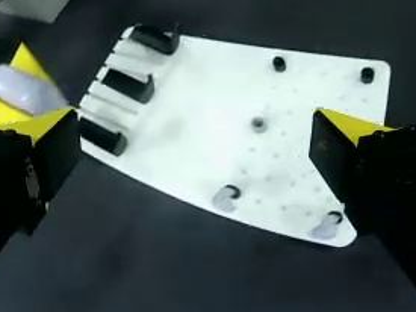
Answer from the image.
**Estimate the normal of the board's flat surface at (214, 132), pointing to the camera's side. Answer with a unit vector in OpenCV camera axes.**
(-0.32, -0.28, -0.90)

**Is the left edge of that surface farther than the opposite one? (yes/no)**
yes

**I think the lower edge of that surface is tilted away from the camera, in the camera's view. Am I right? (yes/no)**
no

